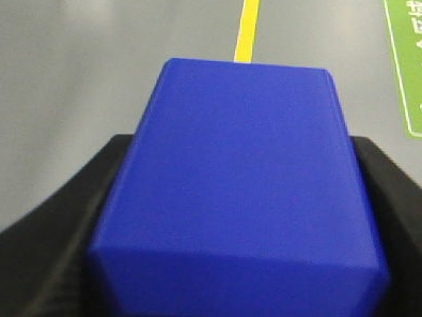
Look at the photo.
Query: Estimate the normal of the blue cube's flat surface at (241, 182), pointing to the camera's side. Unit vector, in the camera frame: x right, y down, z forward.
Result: [0.02, -0.76, -0.65]
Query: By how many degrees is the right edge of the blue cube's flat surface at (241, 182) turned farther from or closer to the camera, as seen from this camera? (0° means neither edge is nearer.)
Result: 5 deg farther
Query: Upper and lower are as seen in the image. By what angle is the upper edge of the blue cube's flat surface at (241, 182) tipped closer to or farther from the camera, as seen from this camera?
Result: 47 deg farther
